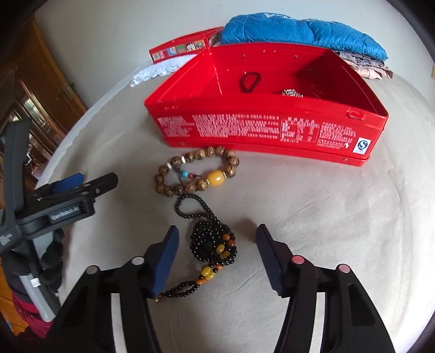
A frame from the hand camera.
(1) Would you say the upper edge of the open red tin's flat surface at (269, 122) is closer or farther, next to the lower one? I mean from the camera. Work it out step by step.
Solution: Normal (right, down, forward): (-0.28, 0.81, -0.52)
Result: Closer.
